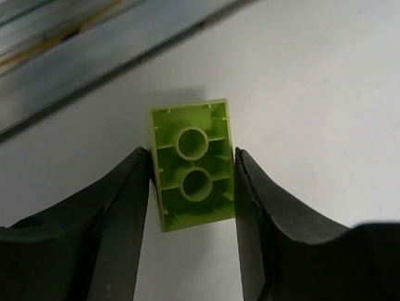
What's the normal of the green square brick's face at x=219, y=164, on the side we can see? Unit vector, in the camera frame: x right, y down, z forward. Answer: [0.16, 0.09, -0.98]
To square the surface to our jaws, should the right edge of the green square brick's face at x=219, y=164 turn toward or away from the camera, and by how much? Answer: turn it 10 deg toward the camera
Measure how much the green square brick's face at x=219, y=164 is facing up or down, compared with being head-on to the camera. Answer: 7 deg down
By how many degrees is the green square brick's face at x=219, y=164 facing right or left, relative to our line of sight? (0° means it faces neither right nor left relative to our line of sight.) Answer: 12 deg right
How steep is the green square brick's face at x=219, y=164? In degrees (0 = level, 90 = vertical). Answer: 5 deg
